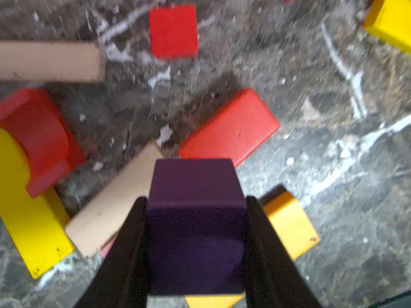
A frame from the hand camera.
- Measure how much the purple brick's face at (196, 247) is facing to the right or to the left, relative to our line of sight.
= 1 degree right.
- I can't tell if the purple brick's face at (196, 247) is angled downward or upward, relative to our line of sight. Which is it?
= Down.
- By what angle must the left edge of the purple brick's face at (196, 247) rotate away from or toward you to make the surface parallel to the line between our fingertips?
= Turn it 1 degree away from me.
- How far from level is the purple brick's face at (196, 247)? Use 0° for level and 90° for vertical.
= 13 degrees.
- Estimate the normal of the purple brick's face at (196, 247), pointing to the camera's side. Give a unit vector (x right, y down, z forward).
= x=0.05, y=0.43, z=-0.90
